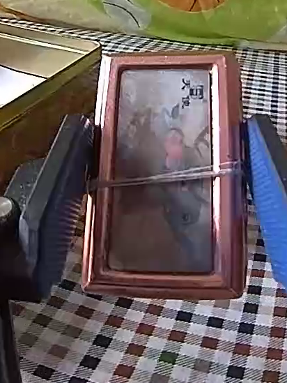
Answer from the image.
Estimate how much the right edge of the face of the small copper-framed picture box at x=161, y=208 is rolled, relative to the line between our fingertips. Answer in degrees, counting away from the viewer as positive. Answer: -6
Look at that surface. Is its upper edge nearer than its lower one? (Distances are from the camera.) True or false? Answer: false
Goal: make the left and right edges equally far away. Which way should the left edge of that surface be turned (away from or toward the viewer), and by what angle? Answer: turn it toward the viewer by 6°
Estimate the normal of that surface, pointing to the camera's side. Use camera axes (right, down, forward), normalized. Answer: [-0.14, -0.18, -0.97]
